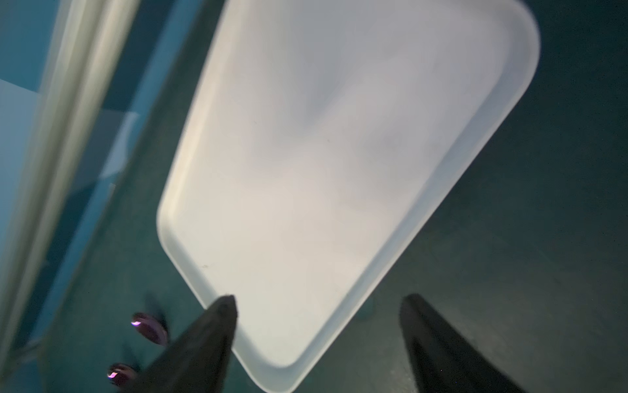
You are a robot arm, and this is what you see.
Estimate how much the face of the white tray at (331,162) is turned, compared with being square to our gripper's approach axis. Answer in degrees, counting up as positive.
23

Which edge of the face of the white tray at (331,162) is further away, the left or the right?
left

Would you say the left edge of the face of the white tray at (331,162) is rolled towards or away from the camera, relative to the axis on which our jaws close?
away

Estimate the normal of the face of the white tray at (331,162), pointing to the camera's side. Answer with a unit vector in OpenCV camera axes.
(-0.45, 0.08, -0.89)

